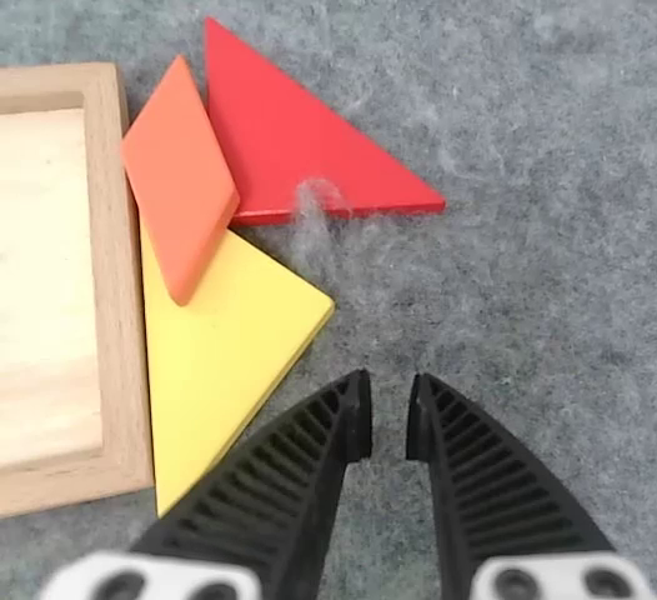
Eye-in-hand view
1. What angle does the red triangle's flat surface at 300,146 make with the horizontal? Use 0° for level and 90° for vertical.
0 degrees.
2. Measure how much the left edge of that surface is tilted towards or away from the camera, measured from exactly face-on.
2 degrees away.
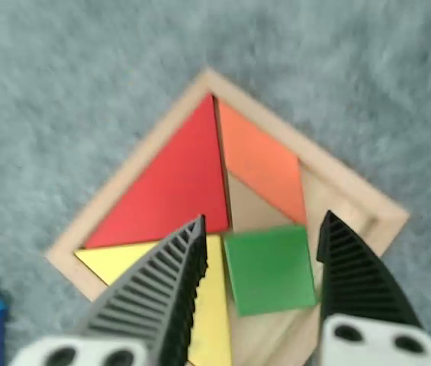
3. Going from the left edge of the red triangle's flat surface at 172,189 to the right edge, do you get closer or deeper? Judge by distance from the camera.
Closer.
